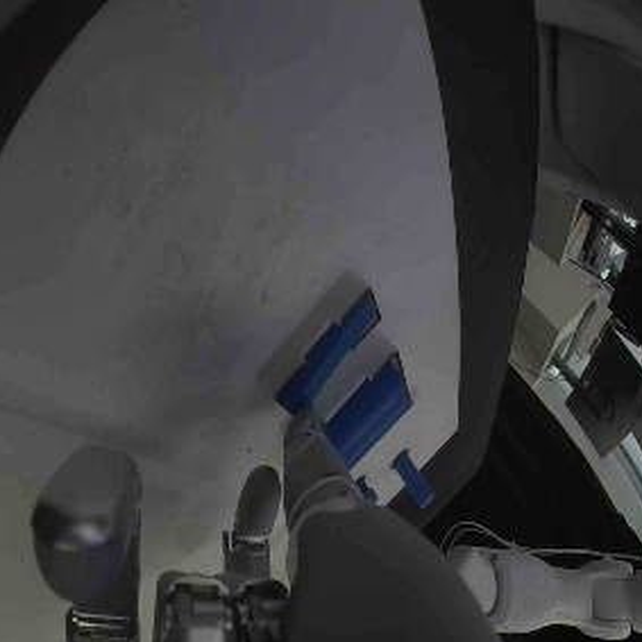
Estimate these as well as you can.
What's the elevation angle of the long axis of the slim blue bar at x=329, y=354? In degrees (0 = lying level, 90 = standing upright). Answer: 3 deg
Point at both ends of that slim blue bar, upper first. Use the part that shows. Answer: x=376, y=299 and x=284, y=410
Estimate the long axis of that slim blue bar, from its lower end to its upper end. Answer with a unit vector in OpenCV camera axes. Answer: [0.71, -0.70, 0.03]
